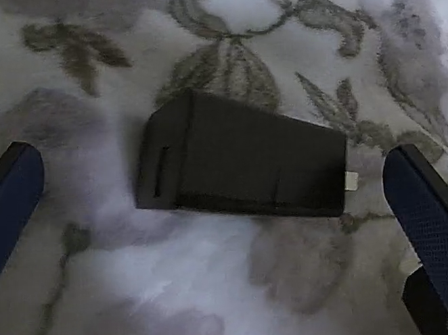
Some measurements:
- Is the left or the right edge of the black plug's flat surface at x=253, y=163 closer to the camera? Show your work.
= Normal (right, down, forward): (0.49, -0.07, -0.87)
Result: Left
